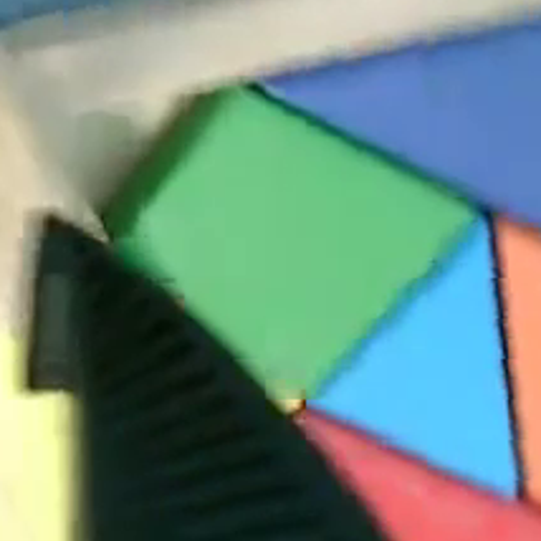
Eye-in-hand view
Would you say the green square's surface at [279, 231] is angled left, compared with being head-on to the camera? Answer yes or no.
no
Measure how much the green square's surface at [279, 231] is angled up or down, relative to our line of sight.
37° down
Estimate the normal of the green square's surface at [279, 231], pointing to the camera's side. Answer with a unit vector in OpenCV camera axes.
[0.14, 0.62, -0.77]
